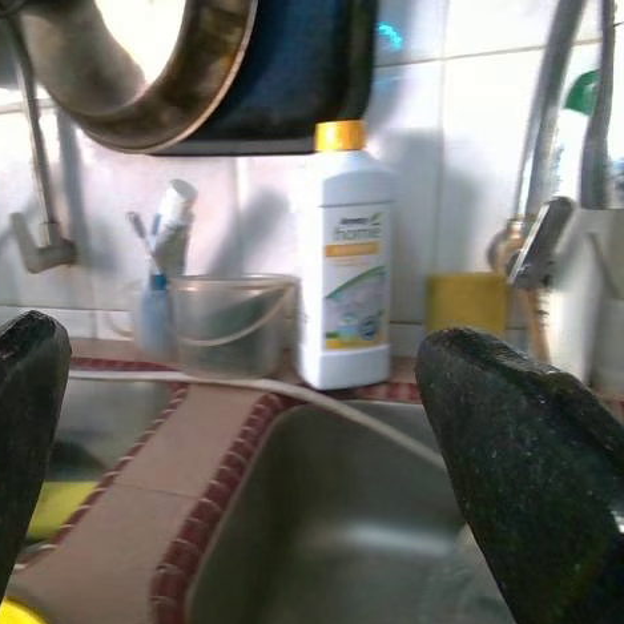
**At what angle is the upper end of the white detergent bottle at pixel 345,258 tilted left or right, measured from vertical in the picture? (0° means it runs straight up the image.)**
0 deg

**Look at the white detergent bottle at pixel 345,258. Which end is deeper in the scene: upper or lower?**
Lower

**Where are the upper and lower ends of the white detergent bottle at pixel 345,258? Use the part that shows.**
344,121 and 345,390

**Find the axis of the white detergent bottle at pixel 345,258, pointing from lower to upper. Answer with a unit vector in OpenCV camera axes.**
(-0.02, -0.96, -0.26)

